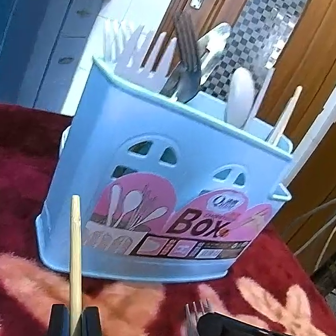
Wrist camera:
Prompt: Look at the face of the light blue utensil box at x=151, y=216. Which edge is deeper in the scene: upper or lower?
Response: The lower edge.

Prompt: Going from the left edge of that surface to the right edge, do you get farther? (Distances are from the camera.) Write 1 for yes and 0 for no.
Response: 1

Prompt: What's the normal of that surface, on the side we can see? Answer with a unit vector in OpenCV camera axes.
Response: x=0.32, y=0.54, z=-0.78

